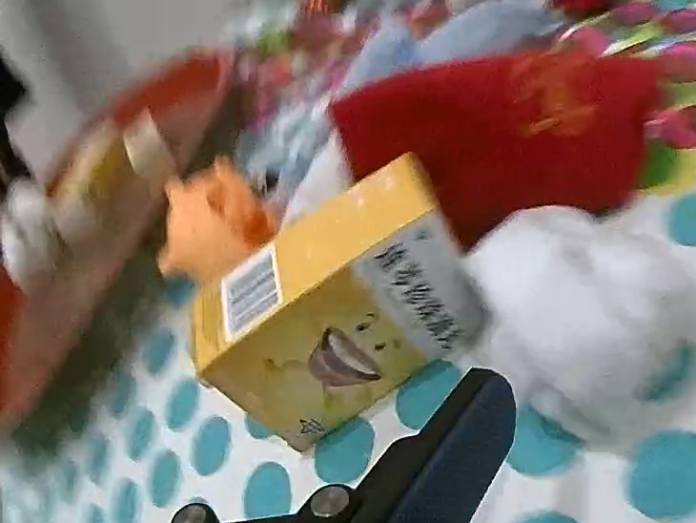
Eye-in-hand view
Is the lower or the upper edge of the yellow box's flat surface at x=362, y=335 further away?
Lower.
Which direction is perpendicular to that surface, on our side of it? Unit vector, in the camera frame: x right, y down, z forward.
(0.17, 0.58, -0.79)
